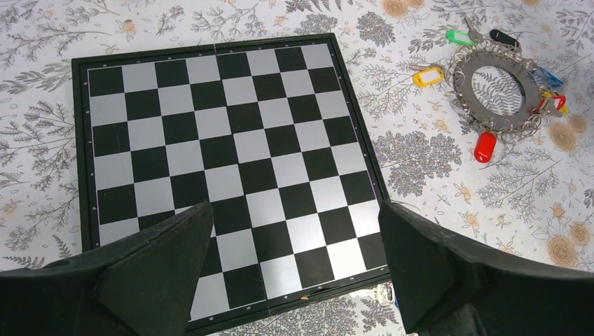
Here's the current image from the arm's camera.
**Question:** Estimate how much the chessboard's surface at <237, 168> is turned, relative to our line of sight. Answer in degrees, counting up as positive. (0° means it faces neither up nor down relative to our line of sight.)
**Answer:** 18

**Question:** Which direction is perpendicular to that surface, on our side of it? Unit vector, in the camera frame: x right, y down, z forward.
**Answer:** [0.15, -0.30, -0.94]

